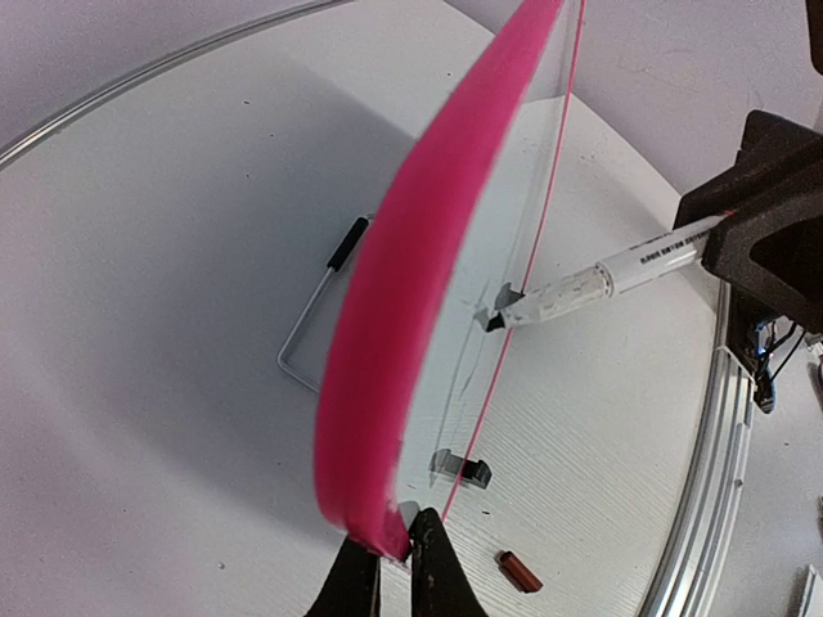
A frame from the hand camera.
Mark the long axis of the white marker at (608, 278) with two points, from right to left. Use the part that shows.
(728, 226) and (486, 327)
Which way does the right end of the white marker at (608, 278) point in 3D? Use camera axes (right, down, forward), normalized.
[0.93, -0.36, -0.05]
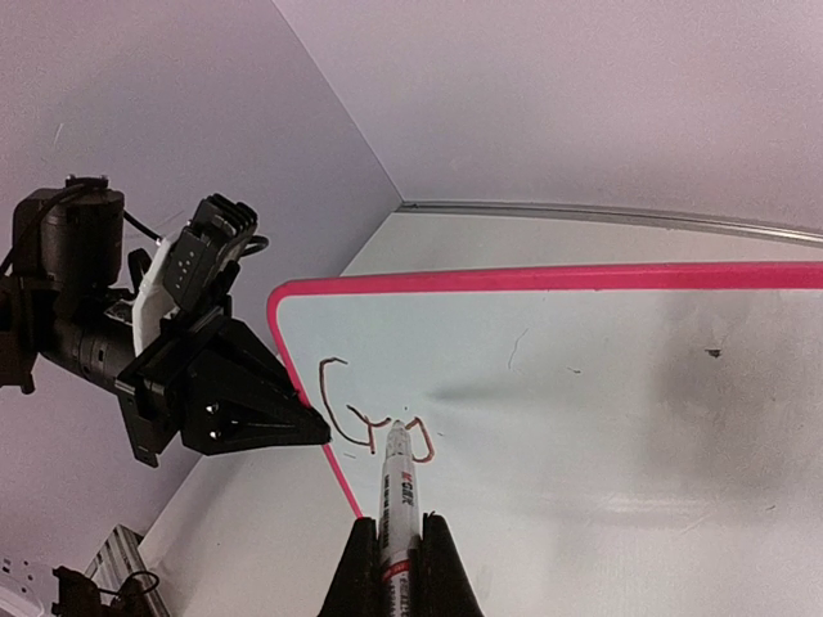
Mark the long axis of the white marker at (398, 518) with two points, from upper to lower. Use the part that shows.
(400, 421) and (397, 616)
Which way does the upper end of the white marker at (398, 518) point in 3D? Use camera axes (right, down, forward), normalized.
[-0.02, -0.10, 0.99]
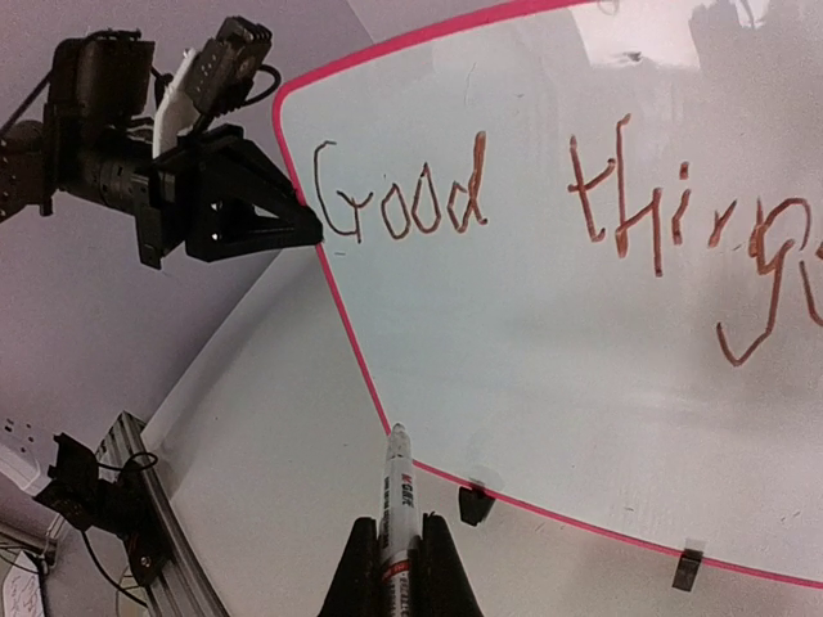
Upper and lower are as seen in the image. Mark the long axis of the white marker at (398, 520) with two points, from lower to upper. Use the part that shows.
(397, 616) and (400, 424)
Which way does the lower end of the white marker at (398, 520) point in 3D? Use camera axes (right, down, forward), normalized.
[0.02, 0.20, -0.98]
